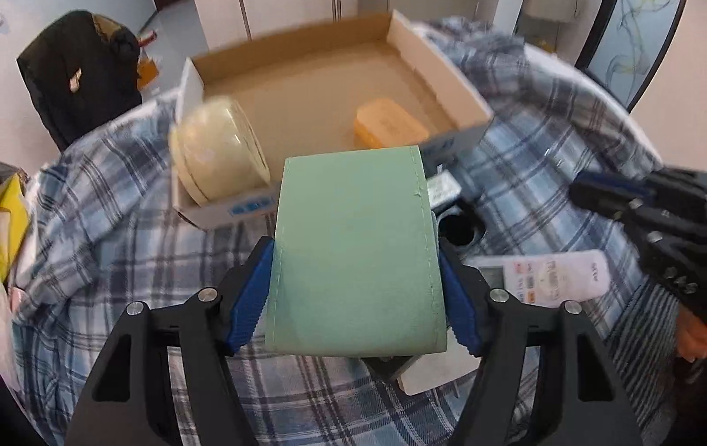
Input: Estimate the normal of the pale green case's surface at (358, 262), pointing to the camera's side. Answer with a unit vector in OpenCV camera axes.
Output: x=-0.13, y=-0.43, z=-0.89
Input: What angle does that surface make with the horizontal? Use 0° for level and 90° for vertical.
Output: 8 degrees.
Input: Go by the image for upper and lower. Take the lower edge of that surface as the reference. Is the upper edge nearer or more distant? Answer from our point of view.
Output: More distant.
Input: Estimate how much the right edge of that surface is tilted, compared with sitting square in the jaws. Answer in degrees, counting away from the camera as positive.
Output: -8
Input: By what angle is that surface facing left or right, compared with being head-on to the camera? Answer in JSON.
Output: {"direction": "left", "degrees": 7}
